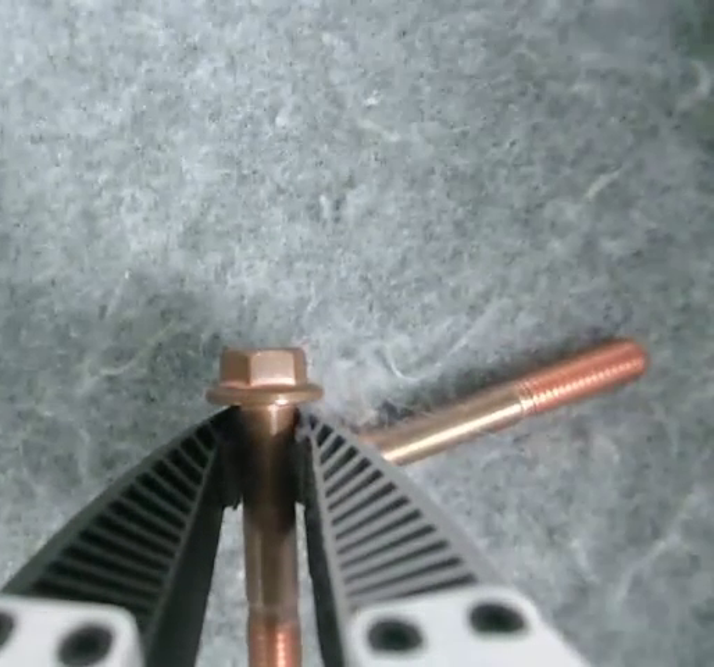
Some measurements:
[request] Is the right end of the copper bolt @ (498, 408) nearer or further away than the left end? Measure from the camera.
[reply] further away
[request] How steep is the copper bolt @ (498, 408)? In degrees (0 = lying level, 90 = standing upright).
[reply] 4 deg
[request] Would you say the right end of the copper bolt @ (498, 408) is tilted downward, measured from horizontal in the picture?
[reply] no
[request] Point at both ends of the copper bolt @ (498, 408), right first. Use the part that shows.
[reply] (646, 354) and (367, 456)
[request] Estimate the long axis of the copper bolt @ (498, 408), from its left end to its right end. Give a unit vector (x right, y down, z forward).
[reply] [0.93, -0.34, 0.16]
